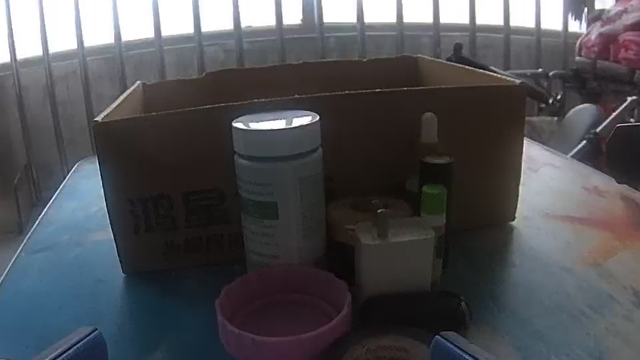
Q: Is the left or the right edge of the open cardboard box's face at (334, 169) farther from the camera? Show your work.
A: Normal (right, down, forward): (0.20, 0.33, -0.92)
Result: Right.
